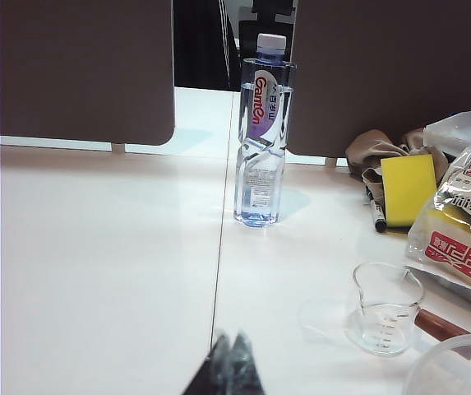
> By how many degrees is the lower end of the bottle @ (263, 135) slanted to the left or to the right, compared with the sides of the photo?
5° left.
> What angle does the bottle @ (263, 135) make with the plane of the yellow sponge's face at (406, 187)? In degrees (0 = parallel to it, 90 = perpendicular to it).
45°.
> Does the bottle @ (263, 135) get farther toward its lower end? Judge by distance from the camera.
Yes.
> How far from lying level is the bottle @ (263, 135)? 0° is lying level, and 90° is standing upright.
90°.
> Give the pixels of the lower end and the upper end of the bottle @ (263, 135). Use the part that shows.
(255, 226) and (271, 34)
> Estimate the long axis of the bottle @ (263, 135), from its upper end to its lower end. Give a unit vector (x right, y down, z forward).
x=-0.05, y=0.90, z=0.43
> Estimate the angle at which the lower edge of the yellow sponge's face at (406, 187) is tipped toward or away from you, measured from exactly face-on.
25° toward.
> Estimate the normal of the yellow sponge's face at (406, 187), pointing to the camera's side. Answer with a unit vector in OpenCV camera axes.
x=-0.37, y=-0.40, z=-0.84
